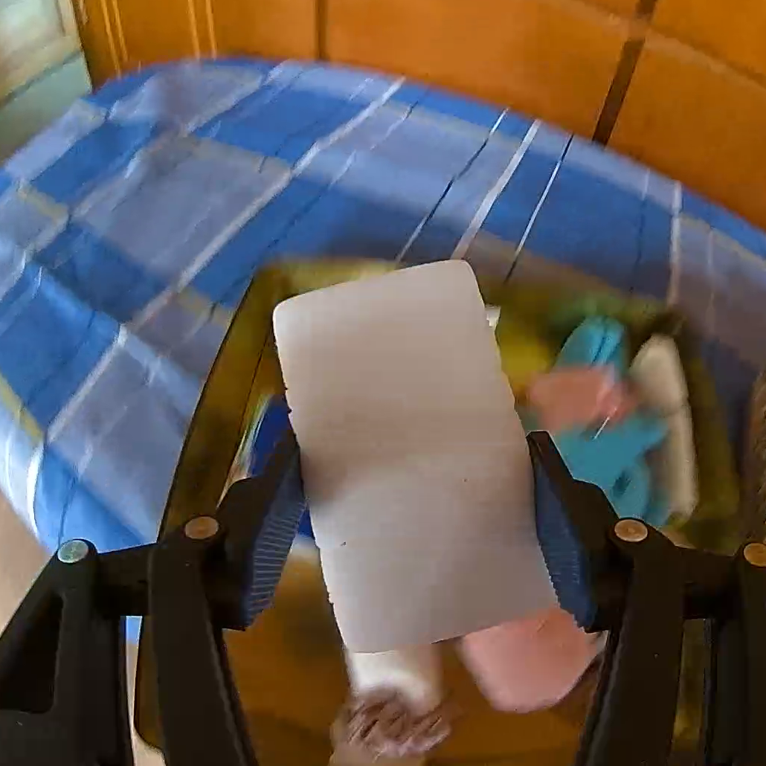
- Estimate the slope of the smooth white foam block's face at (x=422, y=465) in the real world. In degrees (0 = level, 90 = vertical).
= 17°
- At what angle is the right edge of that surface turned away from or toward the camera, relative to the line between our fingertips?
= 3° toward
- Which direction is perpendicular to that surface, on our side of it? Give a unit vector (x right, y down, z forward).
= [-0.10, -0.20, -0.97]
